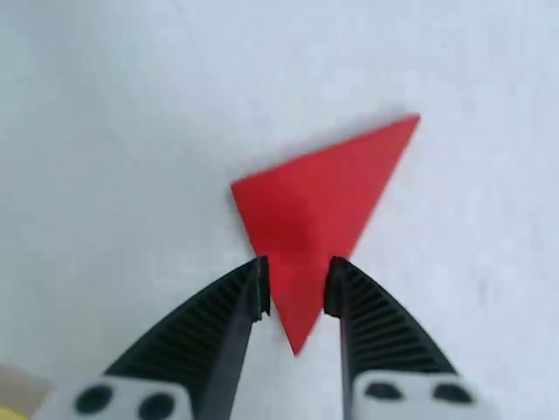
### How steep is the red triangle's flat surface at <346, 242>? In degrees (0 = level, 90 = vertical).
6°

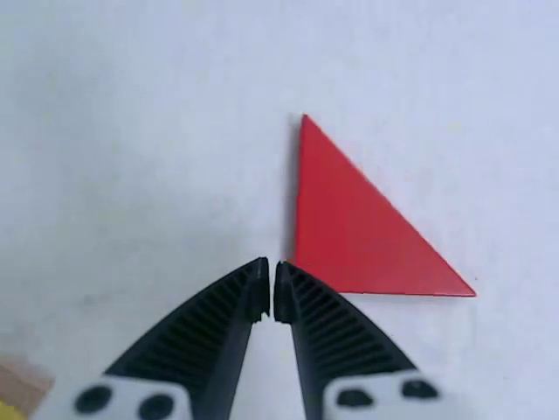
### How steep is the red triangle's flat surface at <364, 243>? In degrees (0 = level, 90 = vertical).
2°

